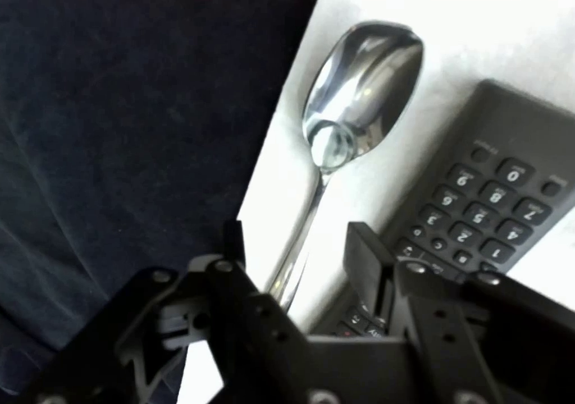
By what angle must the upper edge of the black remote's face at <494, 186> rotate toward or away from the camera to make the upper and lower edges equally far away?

turn it 13° away from the camera

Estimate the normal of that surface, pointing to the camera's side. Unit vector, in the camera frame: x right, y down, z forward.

x=-0.37, y=0.25, z=-0.89

